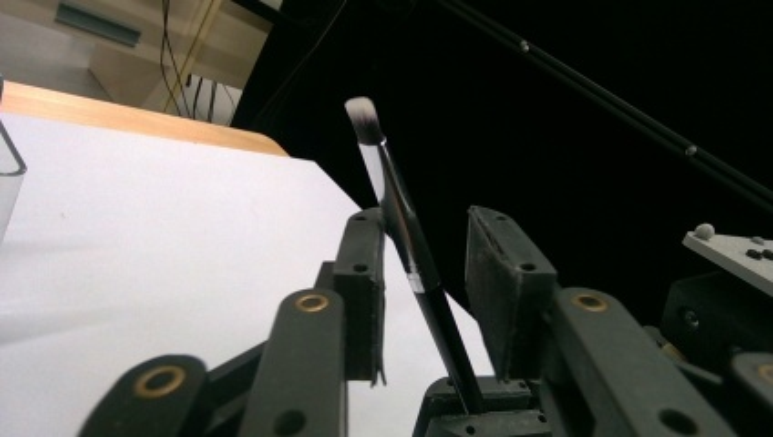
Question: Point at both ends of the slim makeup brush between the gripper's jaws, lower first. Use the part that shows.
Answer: 475,414 and 355,97

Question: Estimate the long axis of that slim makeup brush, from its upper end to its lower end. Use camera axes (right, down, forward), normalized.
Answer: [0.33, 0.83, 0.45]

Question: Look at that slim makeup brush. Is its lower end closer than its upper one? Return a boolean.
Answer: false

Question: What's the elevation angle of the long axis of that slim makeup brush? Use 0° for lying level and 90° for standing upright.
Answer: 37 degrees

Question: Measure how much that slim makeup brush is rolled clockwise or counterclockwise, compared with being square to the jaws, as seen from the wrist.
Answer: 20 degrees counterclockwise

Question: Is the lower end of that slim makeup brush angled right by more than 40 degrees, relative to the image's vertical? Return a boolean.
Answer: false

